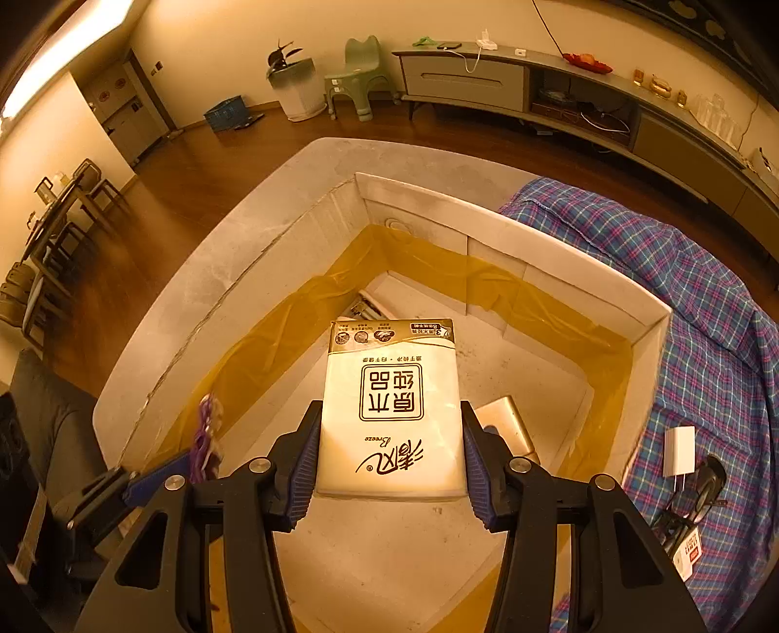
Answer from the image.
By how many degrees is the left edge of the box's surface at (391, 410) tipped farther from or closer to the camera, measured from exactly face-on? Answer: farther by 1 degree
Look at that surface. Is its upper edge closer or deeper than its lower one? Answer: deeper
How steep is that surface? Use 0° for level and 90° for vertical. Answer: 11 degrees
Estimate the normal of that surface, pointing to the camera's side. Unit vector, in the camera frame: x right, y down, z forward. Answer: x=-0.02, y=-0.58, z=-0.81
